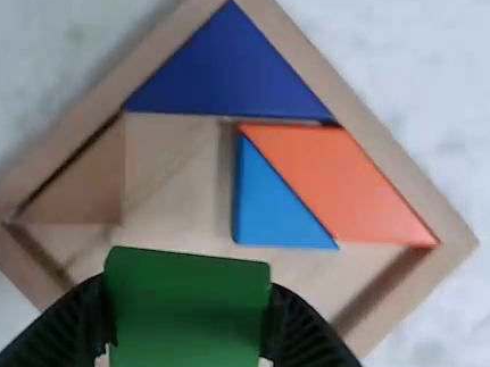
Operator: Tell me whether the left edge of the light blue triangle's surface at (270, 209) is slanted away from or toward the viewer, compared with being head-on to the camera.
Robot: toward the viewer
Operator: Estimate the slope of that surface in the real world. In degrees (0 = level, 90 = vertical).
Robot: 4°
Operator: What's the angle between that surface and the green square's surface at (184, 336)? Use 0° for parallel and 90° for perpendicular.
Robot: 19°
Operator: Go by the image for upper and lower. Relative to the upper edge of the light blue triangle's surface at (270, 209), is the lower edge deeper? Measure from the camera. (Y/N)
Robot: Y
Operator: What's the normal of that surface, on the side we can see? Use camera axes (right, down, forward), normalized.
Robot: [0.21, 0.13, -0.97]
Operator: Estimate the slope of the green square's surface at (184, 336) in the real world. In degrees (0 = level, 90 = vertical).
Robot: 23°
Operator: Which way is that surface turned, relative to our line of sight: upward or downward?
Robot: downward
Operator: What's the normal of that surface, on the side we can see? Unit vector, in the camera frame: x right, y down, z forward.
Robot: [-0.04, 0.33, -0.94]
